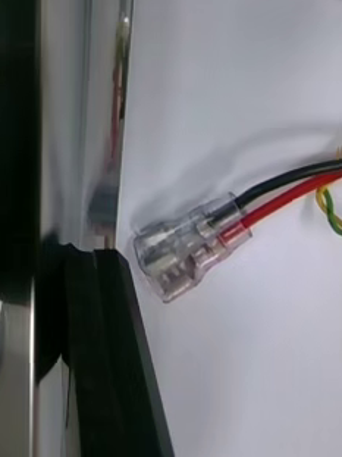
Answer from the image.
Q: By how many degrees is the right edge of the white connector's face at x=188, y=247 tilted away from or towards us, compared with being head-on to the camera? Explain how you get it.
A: Normal (right, down, forward): (0.10, 0.63, -0.77)
Result: away from us by 9°
